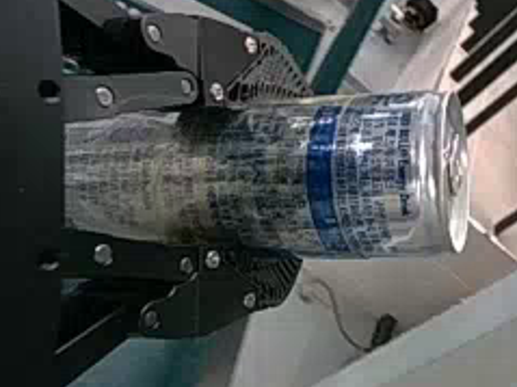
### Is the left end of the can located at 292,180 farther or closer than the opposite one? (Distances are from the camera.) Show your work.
Ends: left 65,183; right 468,178
Axis, right to left (right, down, forward): x=-0.86, y=0.00, z=0.51
Result: farther

